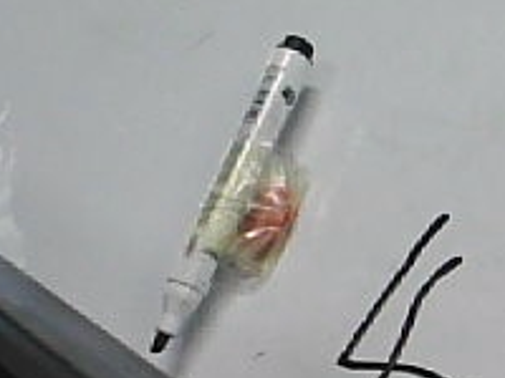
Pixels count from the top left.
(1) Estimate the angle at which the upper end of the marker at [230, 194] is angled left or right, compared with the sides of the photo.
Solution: right by 25°
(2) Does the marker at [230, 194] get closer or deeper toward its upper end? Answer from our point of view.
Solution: deeper
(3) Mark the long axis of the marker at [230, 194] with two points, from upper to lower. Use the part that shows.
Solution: [304, 39] and [155, 352]
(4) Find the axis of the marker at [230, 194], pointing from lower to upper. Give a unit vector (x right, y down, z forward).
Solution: (0.40, -0.86, 0.30)
